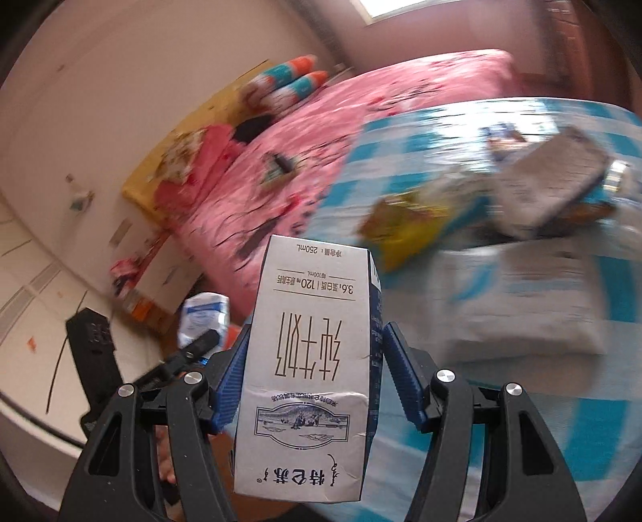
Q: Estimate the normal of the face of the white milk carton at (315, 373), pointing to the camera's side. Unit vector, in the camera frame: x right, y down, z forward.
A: [0.10, -0.52, -0.85]
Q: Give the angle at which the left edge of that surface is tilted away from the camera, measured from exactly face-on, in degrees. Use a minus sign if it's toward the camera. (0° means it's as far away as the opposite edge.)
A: -4
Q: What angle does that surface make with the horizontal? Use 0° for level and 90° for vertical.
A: 40°.
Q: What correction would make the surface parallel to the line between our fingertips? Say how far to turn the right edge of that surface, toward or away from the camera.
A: Turn it 6° toward the camera.
